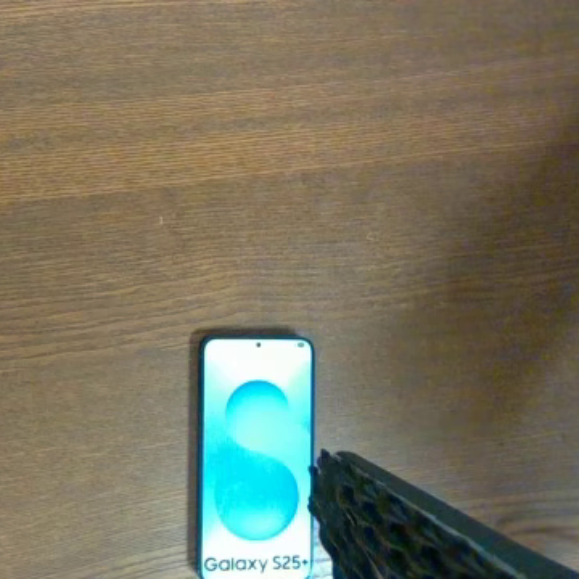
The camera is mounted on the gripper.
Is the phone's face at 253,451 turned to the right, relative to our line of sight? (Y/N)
Y
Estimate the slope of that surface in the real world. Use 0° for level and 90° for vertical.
1°
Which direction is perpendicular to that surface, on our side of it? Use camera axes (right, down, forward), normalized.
x=0.44, y=-0.04, z=-0.90
